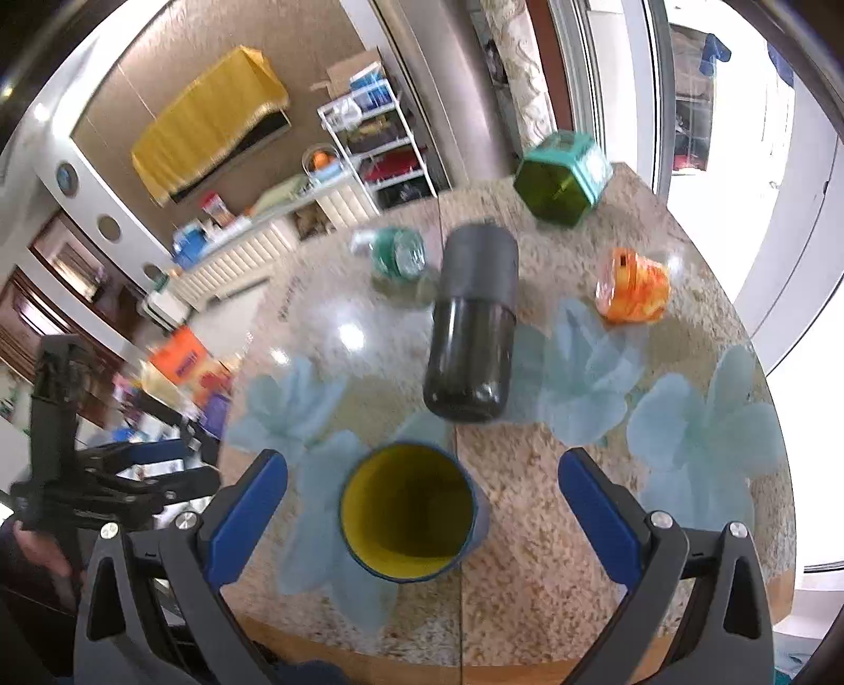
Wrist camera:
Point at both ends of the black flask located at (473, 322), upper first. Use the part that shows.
(482, 222) and (461, 422)
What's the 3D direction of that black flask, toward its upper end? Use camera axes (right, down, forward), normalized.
x=0.16, y=-0.92, z=0.37
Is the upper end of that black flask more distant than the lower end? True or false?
True.
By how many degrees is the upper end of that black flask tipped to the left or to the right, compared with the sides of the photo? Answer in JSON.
{"direction": "right", "degrees": 6}
